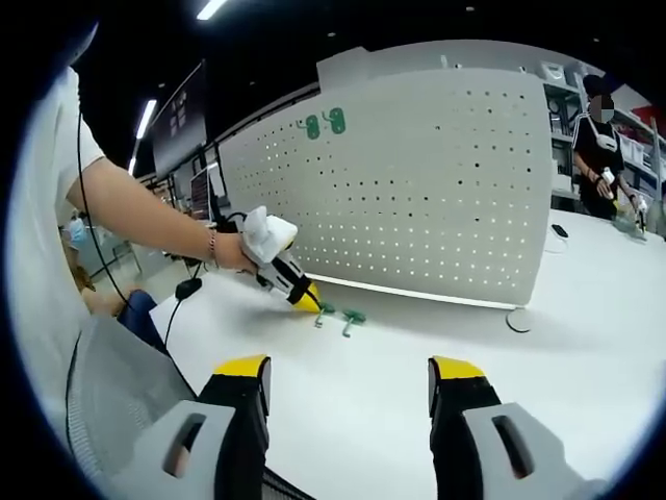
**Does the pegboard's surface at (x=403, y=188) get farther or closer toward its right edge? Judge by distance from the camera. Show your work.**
Normal (right, down, forward): [-0.54, 0.42, -0.73]
Result: closer

